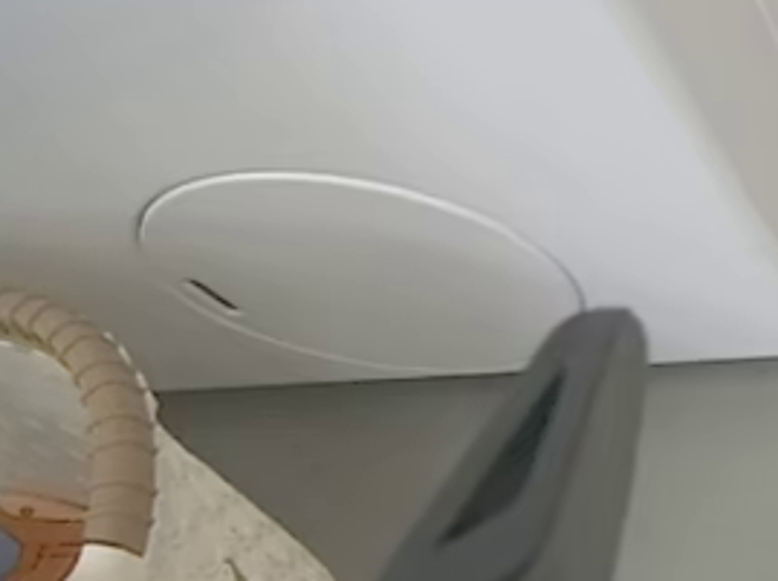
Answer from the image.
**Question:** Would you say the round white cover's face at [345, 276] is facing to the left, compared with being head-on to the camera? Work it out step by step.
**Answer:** Normal (right, down, forward): x=-0.22, y=0.88, z=-0.42
Result: yes

